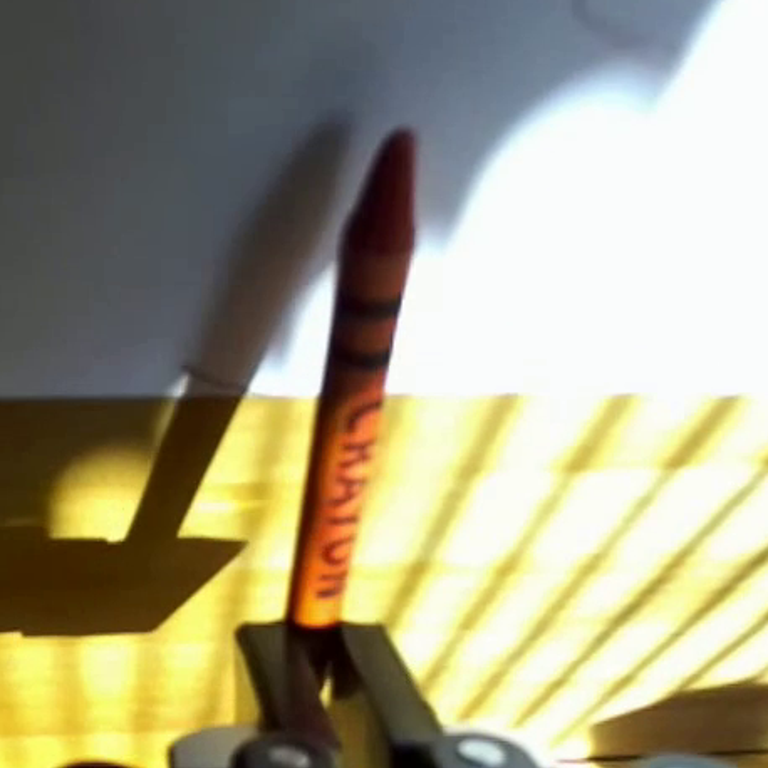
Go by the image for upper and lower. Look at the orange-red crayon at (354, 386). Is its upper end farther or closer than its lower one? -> Closer.
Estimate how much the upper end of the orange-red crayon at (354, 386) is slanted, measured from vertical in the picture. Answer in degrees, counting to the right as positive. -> 9
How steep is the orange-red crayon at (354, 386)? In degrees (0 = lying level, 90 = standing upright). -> 20 degrees.
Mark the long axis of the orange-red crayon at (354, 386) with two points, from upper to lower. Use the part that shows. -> (396, 129) and (314, 628)
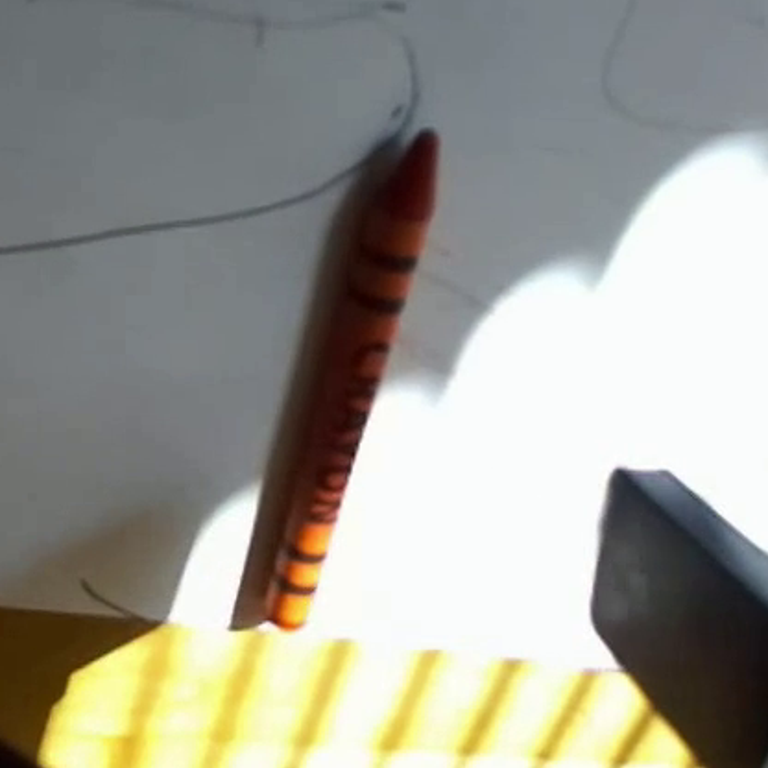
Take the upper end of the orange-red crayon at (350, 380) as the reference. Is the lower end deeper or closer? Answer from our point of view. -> Deeper.
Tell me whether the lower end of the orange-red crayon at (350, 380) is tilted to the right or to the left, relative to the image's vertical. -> Left.
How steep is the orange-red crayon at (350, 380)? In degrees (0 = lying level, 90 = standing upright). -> 0 degrees.
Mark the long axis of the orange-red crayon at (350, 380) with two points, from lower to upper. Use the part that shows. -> (280, 627) and (422, 128)
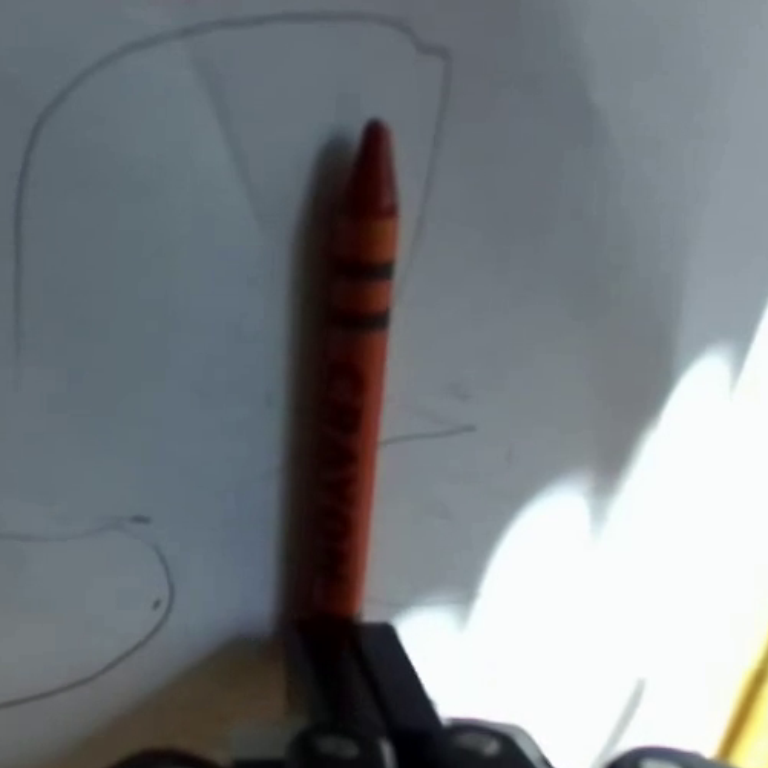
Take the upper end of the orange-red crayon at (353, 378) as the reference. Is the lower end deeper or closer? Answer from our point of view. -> Deeper.
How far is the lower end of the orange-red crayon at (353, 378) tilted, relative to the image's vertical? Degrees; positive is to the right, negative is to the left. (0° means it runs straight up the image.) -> -5
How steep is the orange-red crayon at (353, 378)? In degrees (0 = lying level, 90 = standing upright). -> 1 degree.
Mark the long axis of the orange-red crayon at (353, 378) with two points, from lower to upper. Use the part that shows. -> (331, 617) and (377, 120)
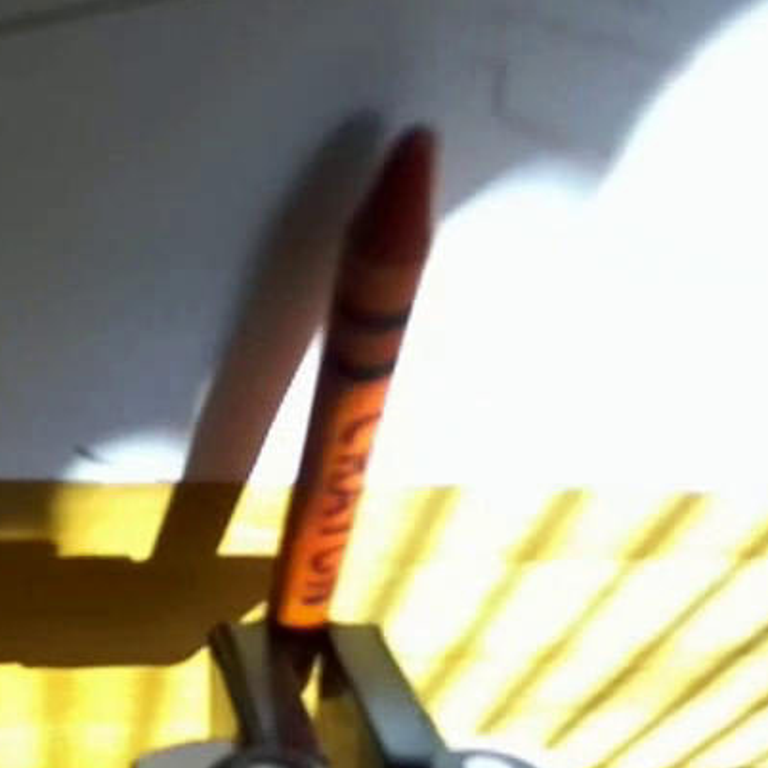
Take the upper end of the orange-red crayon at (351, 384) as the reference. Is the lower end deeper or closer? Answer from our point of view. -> Deeper.
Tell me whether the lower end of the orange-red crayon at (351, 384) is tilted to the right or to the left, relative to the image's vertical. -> Left.
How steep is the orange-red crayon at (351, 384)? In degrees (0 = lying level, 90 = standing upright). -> 11 degrees.
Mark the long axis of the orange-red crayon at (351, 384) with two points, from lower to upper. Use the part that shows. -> (291, 628) and (416, 127)
